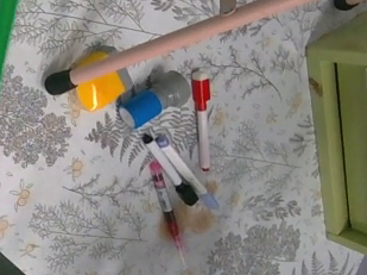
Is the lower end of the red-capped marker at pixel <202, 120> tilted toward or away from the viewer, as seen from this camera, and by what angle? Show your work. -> Ends: lower <204, 170>; upper <200, 69>
Axis, upper to lower (right, down, forward): x=0.05, y=0.90, z=0.44
Result: 25° away
